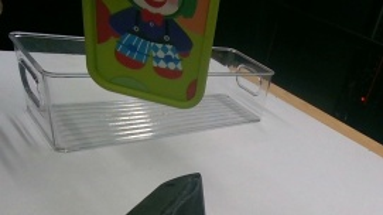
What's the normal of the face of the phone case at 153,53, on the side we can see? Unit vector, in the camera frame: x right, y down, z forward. [-0.19, 0.43, -0.88]
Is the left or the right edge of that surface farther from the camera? The left edge
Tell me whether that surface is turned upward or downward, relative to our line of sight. Downward
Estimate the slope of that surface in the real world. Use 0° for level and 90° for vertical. 87°
